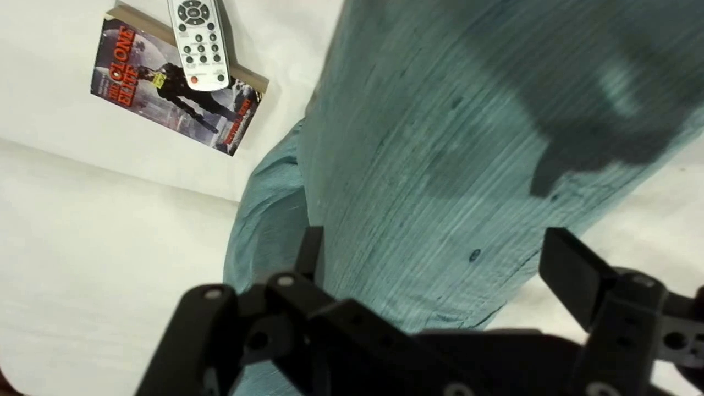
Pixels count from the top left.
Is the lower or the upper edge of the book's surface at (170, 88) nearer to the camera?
Upper
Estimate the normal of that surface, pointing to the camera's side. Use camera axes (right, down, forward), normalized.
x=0.02, y=0.64, z=-0.76
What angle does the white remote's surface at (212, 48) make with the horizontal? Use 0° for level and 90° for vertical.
13 degrees
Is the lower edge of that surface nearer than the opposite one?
No
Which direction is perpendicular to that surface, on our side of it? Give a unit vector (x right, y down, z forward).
x=0.13, y=0.51, z=-0.85
